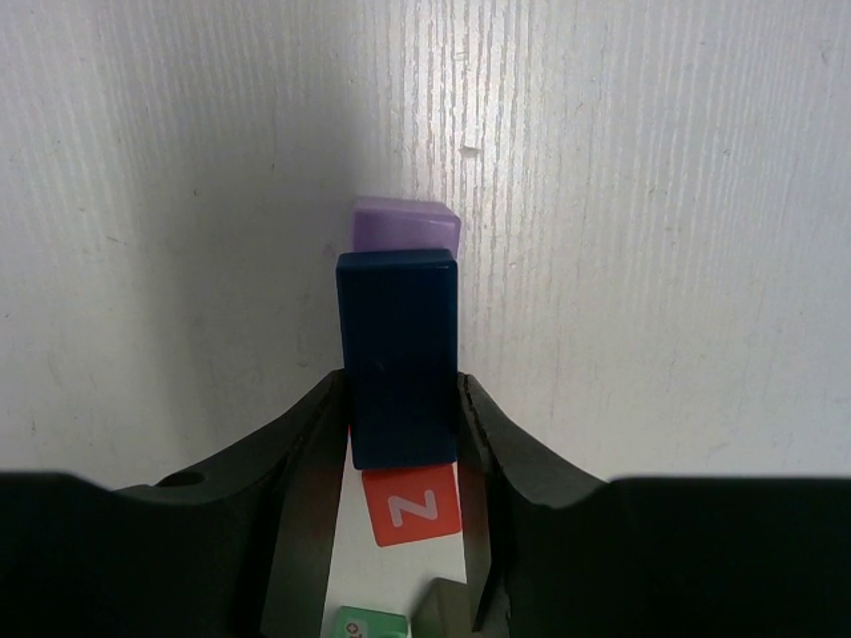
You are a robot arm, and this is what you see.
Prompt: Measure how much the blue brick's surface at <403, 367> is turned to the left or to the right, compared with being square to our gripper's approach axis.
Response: To the right by 5 degrees.

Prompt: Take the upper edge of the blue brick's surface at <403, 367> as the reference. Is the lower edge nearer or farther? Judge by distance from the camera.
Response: Farther.

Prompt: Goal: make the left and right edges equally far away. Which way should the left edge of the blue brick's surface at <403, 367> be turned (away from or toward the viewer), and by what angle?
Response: Turn it away from the viewer by 2 degrees.

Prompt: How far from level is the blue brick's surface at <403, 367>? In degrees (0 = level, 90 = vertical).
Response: 3 degrees.

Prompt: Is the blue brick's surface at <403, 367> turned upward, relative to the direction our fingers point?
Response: Yes.

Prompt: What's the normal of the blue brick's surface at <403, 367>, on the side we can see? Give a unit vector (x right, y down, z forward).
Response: [0.07, 0.37, -0.93]

